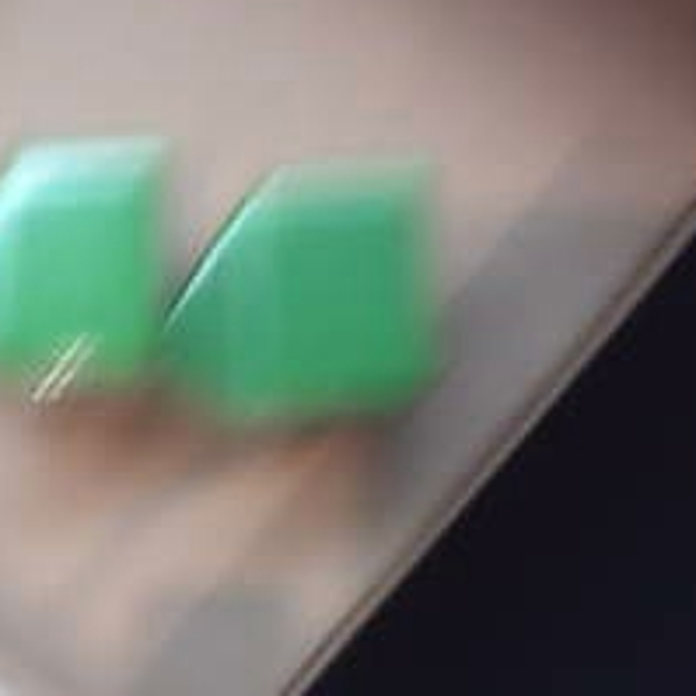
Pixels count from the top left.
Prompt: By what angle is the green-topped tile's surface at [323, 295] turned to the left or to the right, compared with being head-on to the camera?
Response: right by 2°

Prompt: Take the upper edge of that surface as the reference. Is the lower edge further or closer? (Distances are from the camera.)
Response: closer

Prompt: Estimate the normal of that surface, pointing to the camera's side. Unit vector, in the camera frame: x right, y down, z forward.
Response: x=0.05, y=-0.28, z=-0.96

